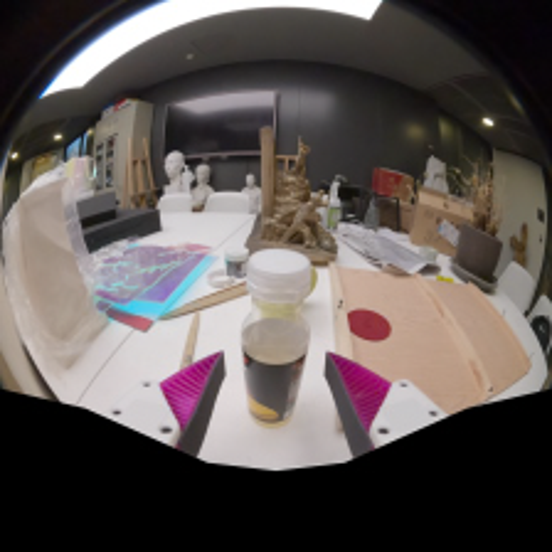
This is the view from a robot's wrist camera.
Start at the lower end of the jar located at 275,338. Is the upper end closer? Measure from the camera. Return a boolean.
true

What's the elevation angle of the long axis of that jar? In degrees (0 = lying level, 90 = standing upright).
85°

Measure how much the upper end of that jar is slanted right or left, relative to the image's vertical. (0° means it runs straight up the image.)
right by 4°

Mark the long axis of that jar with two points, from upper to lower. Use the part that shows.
282,249 and 269,425

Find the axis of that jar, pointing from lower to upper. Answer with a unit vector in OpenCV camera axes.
x=0.06, y=-0.93, z=-0.37

